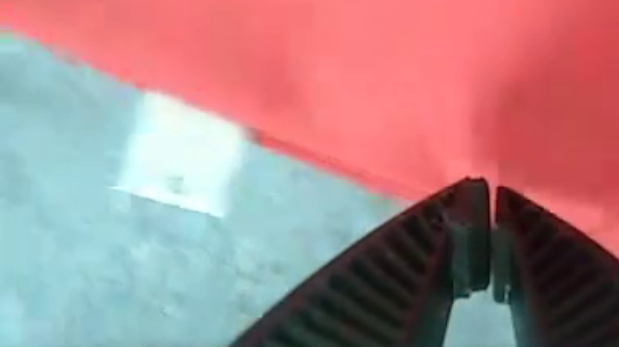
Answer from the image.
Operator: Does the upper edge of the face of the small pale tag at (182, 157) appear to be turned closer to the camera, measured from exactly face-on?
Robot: yes
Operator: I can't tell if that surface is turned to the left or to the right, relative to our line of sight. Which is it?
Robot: left
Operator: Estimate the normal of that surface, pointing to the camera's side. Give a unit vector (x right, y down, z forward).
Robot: x=-0.30, y=0.69, z=-0.65
